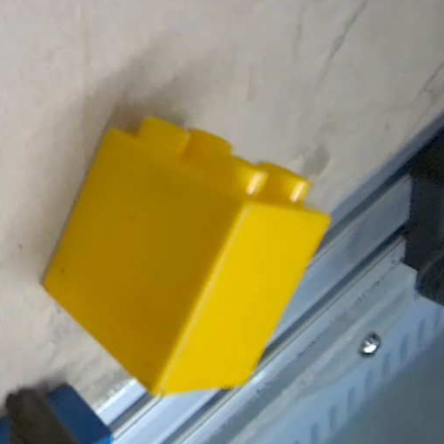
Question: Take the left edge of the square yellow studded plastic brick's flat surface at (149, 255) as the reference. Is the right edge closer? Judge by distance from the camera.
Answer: yes

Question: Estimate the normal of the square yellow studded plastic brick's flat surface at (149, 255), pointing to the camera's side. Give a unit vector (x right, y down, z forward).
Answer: x=-0.33, y=-0.02, z=-0.94

